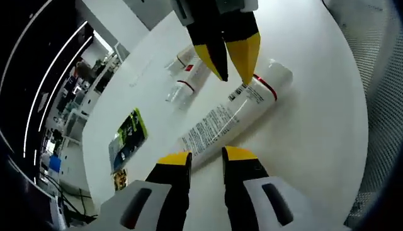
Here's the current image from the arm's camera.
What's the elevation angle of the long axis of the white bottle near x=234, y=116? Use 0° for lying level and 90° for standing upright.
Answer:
4 degrees
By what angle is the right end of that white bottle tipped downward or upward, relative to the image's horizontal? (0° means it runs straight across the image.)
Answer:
40 degrees up
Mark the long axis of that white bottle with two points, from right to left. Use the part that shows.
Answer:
x=286, y=66 and x=176, y=158
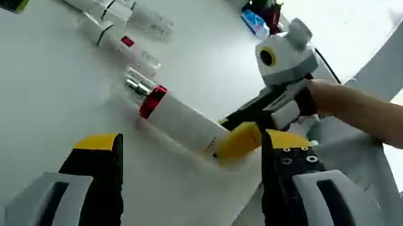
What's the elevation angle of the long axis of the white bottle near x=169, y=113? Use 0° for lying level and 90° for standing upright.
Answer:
8 degrees
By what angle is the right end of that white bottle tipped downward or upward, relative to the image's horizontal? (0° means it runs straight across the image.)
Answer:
37 degrees down
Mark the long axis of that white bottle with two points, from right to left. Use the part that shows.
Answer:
x=218, y=147 and x=122, y=75
